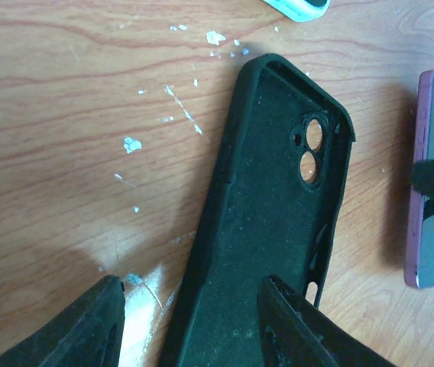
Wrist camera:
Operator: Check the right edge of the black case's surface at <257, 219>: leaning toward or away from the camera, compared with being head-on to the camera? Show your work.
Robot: Normal (right, down, forward): x=0.62, y=0.04, z=-0.78
Result: Away from the camera
